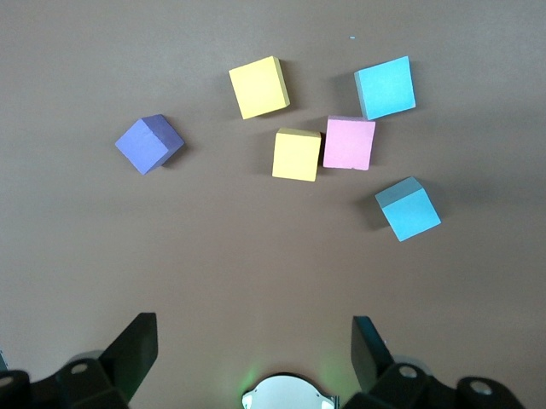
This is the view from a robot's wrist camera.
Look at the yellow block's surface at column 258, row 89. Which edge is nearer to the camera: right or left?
the right edge

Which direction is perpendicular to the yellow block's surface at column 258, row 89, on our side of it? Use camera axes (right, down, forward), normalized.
[-0.12, 0.33, -0.94]

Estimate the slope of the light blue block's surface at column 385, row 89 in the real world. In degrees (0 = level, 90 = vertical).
1 degree

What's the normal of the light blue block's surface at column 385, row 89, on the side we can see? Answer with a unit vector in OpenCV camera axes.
[-0.12, 0.34, -0.93]

